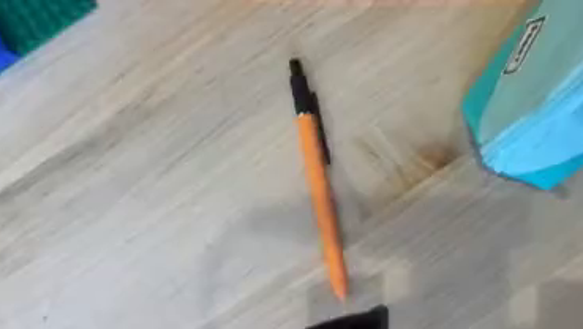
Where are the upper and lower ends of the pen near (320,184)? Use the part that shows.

(297,58) and (341,300)

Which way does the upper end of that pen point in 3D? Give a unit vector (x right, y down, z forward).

(-0.16, -0.97, 0.17)

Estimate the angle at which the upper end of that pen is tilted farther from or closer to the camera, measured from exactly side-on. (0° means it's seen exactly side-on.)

Farther by 8°

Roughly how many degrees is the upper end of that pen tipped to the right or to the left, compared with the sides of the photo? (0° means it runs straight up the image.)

Left by 10°

